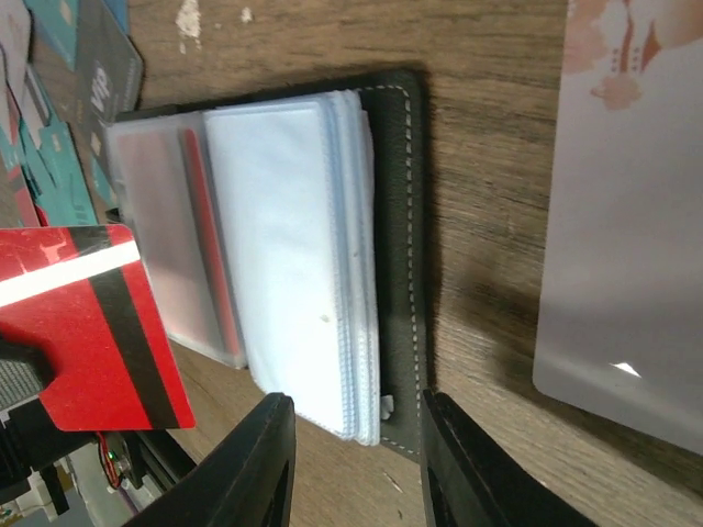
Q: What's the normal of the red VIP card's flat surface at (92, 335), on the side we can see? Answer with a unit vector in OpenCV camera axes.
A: (0.02, 0.50, -0.86)
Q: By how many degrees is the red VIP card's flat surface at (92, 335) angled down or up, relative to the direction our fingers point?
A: 5 degrees down
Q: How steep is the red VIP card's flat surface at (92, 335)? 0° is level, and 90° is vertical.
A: 43 degrees
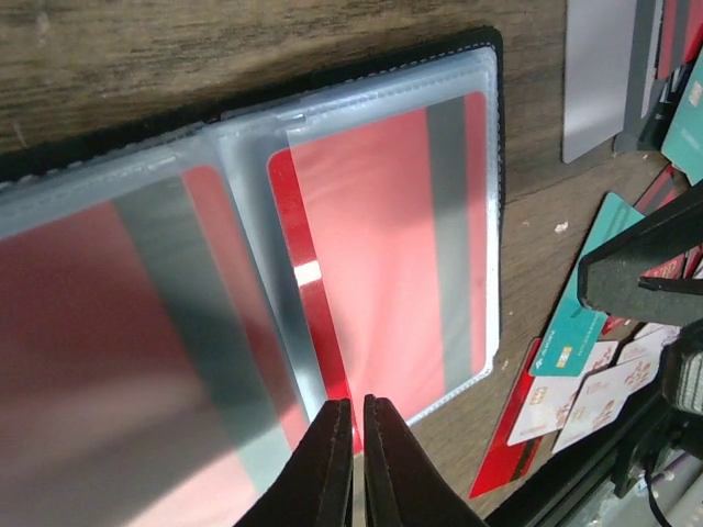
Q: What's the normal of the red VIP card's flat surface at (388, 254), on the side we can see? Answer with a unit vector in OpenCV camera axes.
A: (0.54, 0.34, -0.77)
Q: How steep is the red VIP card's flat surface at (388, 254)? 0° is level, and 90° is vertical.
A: 1 degree
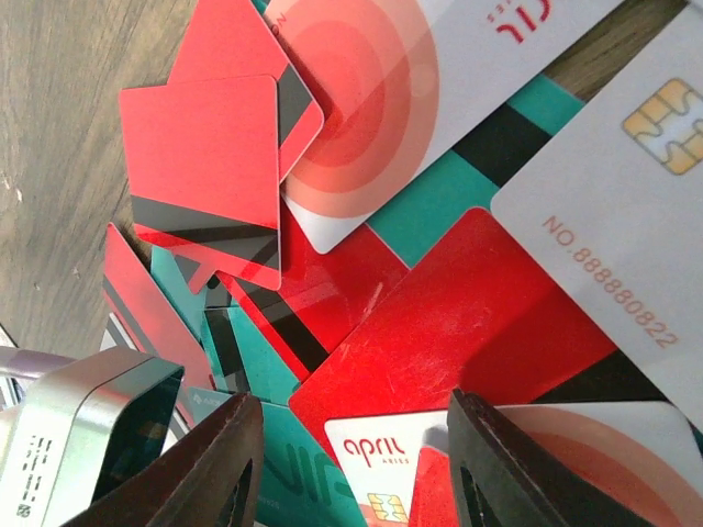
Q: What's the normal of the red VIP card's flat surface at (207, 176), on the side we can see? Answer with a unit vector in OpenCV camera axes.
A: (-0.61, 0.28, -0.74)
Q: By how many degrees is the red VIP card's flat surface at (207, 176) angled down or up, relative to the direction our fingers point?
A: 5 degrees up
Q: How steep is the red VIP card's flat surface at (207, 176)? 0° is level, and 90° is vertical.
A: 0 degrees
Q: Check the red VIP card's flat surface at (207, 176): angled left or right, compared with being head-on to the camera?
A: left
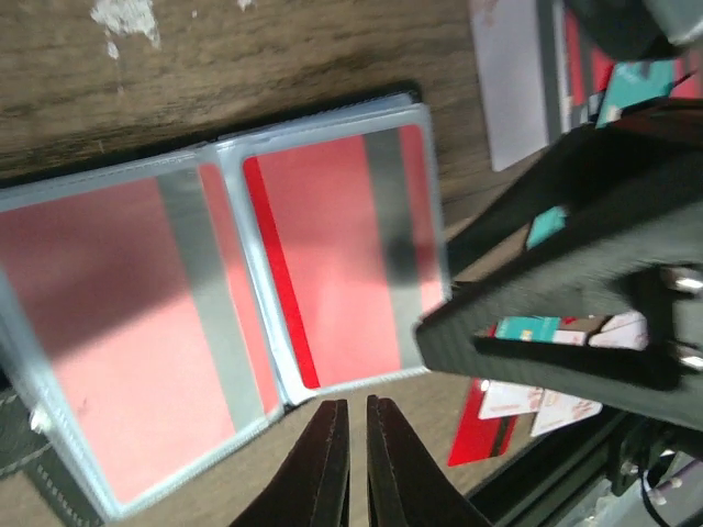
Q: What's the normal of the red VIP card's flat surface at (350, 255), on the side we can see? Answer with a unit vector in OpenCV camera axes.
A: (0.14, 0.36, -0.92)
